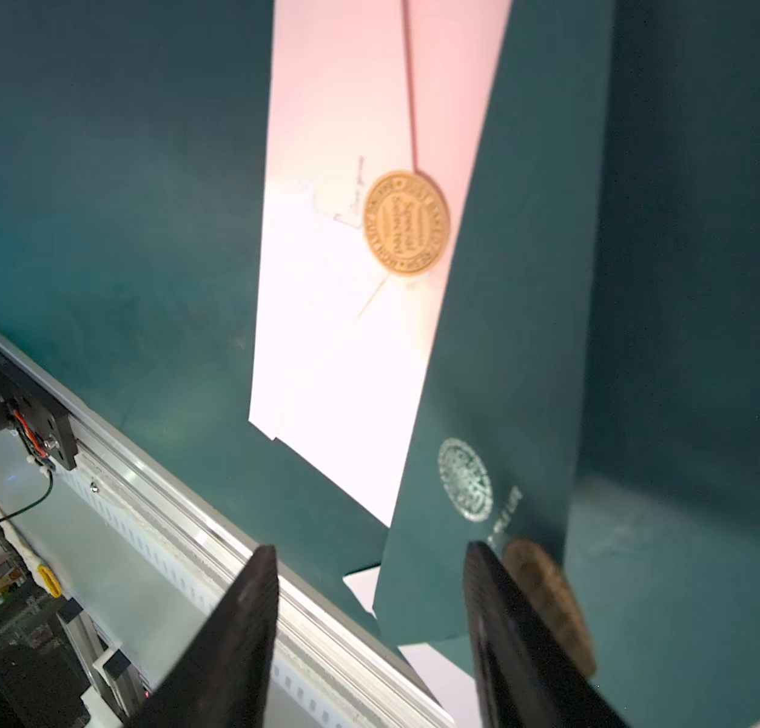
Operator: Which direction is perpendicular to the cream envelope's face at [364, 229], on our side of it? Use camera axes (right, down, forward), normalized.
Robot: (-0.49, 0.44, -0.76)
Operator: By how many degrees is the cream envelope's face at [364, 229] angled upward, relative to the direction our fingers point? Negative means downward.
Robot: -1
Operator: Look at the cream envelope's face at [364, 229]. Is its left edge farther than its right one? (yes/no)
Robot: yes
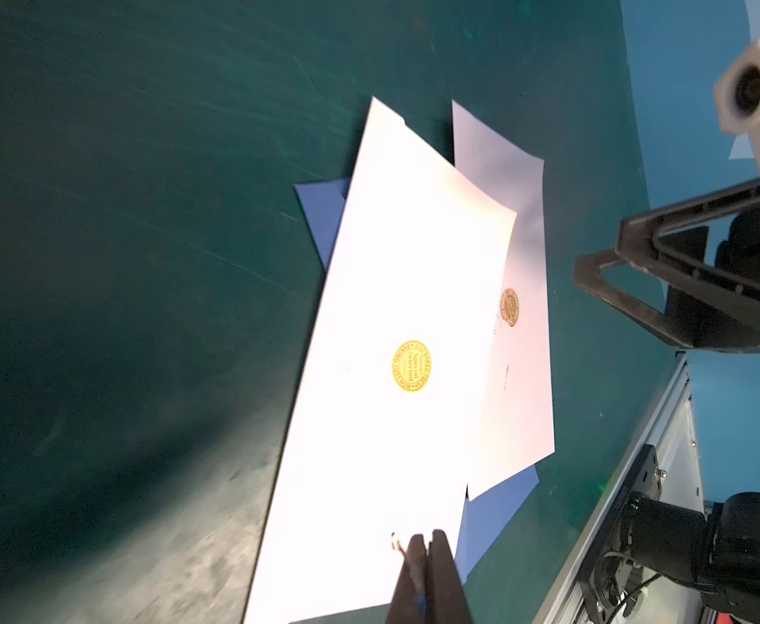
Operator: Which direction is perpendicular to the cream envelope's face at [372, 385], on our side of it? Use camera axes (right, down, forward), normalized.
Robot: (0.55, -0.06, -0.83)
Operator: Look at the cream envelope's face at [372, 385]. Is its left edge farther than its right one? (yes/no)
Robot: no
